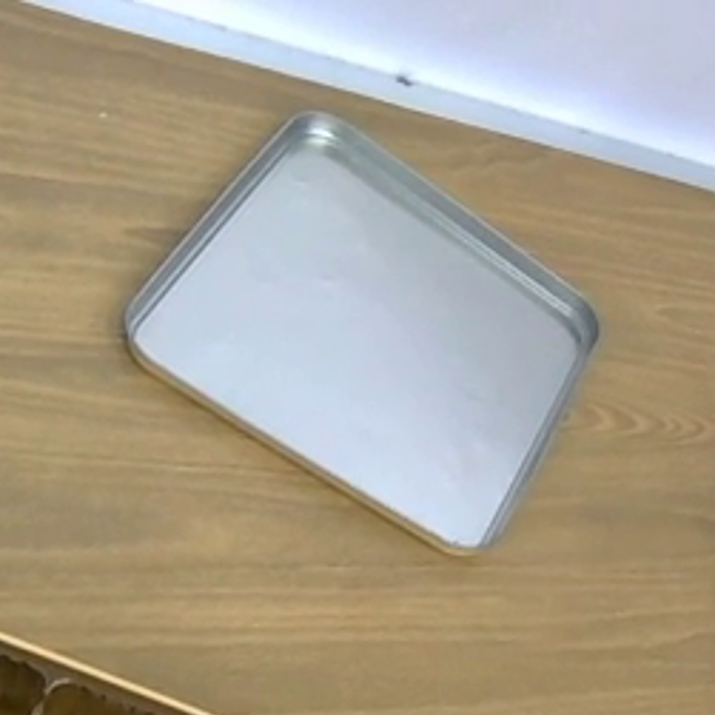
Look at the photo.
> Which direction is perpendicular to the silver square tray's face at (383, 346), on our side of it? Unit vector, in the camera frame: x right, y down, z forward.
[0.30, -0.55, -0.78]
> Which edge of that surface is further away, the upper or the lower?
upper
